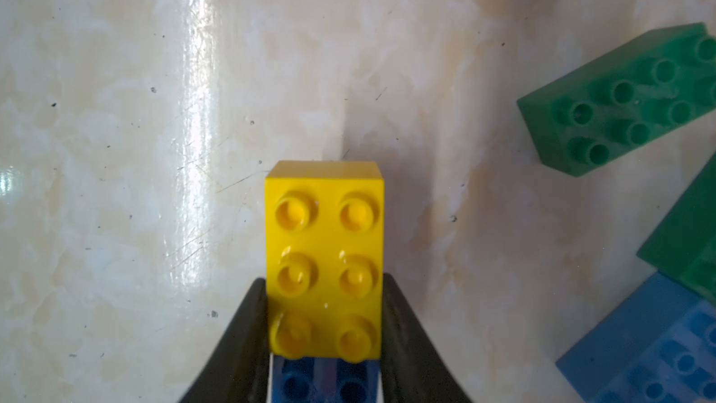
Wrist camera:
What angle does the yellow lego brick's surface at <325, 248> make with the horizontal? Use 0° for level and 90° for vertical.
5 degrees.

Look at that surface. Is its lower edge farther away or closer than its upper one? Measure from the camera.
Farther away.

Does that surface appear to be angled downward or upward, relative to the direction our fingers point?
Upward.

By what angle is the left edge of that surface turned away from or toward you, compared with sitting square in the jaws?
Away from me by 2 degrees.

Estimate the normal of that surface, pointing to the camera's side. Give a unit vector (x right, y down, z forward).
[0.06, 0.25, -0.97]

